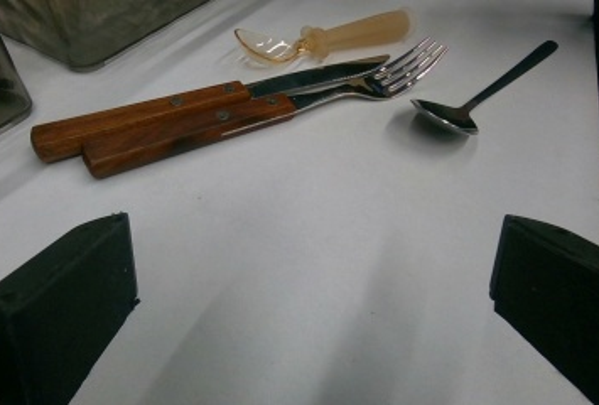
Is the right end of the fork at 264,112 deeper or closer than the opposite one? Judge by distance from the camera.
deeper
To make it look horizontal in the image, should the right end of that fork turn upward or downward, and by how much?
turn it 15° down
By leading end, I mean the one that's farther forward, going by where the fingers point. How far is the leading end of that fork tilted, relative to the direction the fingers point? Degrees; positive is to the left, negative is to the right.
-59
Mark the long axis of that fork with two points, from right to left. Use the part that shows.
448,64 and 85,161
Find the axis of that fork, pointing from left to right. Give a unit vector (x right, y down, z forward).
[0.81, -0.33, 0.47]
